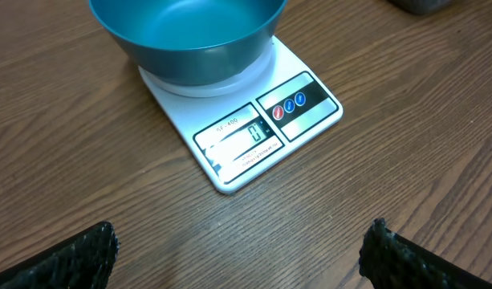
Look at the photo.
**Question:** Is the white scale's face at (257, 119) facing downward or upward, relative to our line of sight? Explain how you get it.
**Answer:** Normal (right, down, forward): x=0.09, y=-0.37, z=-0.93
Result: Upward

